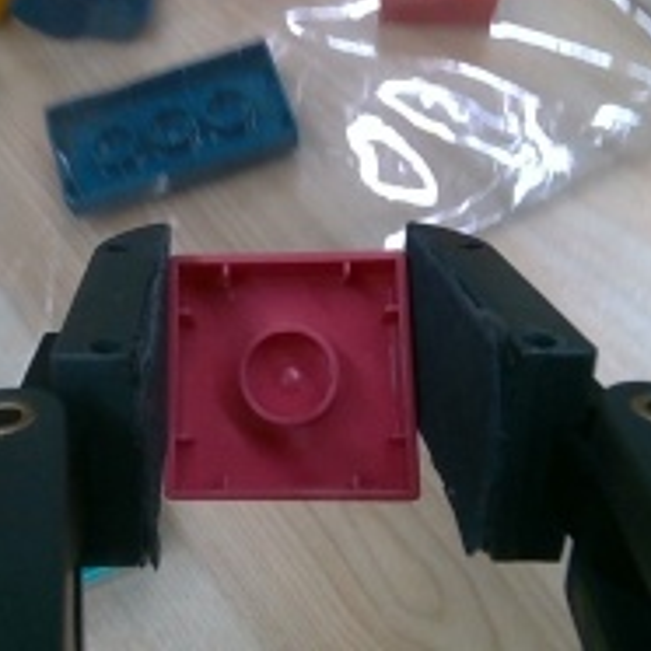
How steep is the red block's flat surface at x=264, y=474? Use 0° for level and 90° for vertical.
8°
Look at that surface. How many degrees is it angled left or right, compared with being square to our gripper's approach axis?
Left by 5°
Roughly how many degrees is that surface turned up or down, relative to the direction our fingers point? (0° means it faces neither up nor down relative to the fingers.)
Up by 34°
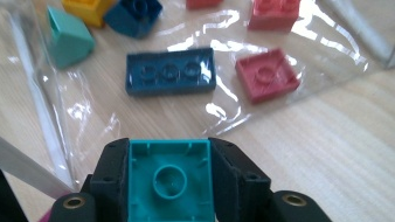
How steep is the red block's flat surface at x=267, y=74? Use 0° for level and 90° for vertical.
6°
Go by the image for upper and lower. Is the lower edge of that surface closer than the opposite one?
Yes
